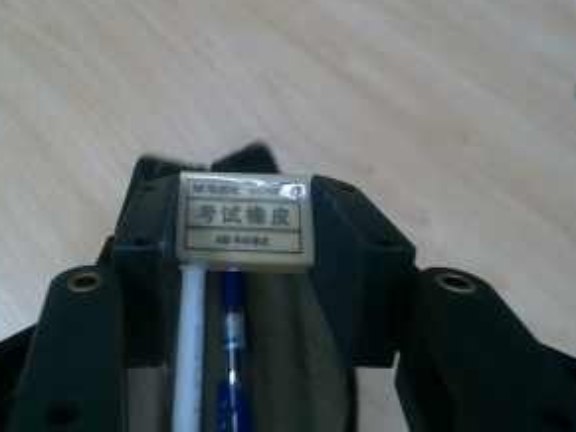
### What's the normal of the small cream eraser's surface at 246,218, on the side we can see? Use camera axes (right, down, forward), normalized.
x=0.20, y=-0.34, z=-0.92

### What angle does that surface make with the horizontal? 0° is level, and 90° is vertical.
6 degrees.

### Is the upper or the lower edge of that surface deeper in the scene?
Upper.

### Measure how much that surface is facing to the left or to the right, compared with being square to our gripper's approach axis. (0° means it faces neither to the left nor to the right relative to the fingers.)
Right by 1 degree.

